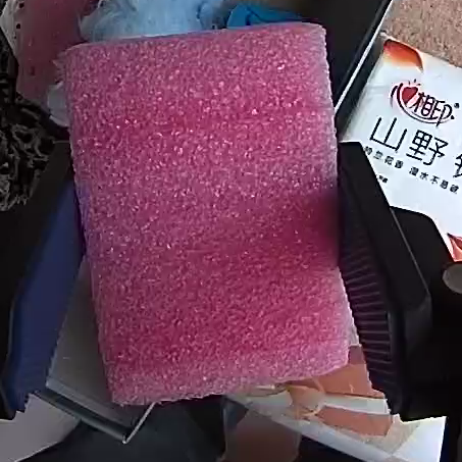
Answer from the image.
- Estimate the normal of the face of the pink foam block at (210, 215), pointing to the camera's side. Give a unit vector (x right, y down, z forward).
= (0.06, 0.26, -0.96)
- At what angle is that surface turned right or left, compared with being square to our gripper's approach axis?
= 1 degree right
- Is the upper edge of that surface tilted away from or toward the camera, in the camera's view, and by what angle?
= 14 degrees toward
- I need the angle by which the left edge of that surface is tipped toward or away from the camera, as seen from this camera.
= 2 degrees toward
